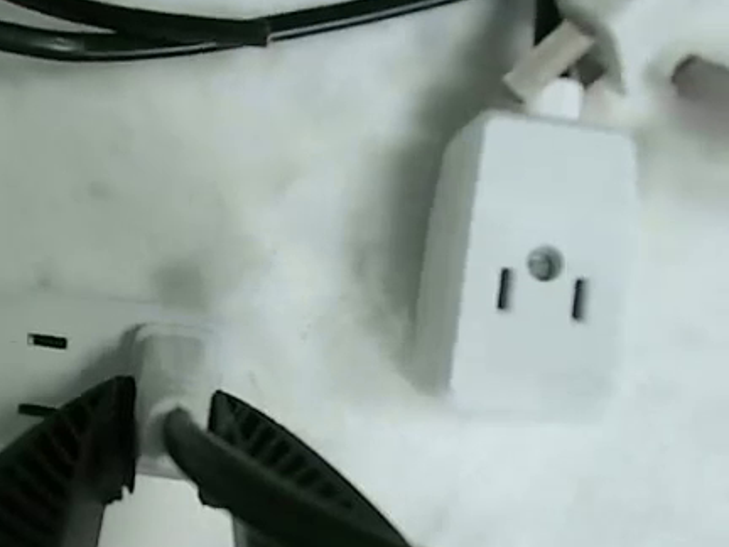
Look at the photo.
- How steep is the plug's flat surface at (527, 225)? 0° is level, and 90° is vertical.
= 4 degrees
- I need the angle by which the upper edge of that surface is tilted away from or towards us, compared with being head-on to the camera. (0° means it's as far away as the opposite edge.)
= 0 degrees
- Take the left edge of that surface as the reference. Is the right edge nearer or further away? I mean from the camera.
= further away
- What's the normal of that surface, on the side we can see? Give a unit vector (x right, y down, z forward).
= x=0.21, y=0.05, z=-0.98
